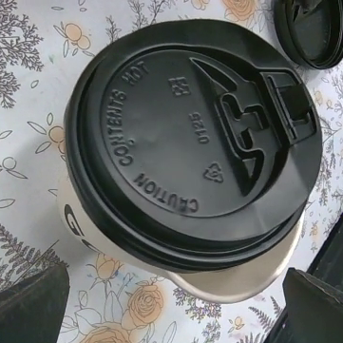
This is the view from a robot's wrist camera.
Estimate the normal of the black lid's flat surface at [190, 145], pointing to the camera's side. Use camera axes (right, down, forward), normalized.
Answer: x=0.29, y=-0.37, z=-0.88
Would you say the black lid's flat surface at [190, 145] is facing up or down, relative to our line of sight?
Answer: Up
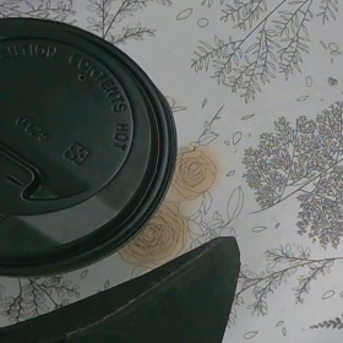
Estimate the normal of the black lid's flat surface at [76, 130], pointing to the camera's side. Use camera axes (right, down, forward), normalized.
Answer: x=-0.11, y=-0.14, z=-0.98
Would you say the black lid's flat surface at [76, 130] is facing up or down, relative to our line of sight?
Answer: Up
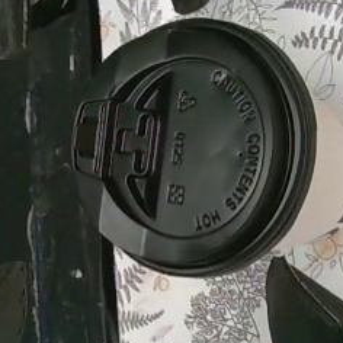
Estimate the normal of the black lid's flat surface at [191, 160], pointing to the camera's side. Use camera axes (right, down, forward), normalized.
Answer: x=-0.49, y=-0.03, z=-0.87
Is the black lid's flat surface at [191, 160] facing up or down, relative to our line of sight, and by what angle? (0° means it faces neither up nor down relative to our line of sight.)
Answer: 3° up
